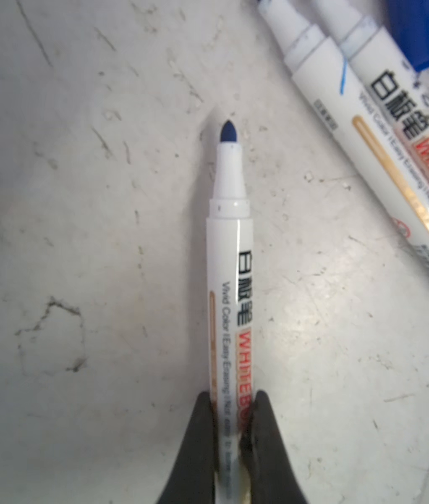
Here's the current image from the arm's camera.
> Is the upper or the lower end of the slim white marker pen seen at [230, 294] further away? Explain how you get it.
Ends: lower [231, 503]; upper [228, 121]
Axis, upper to lower (right, down, forward): [0.01, 1.00, 0.09]
Result: the lower end
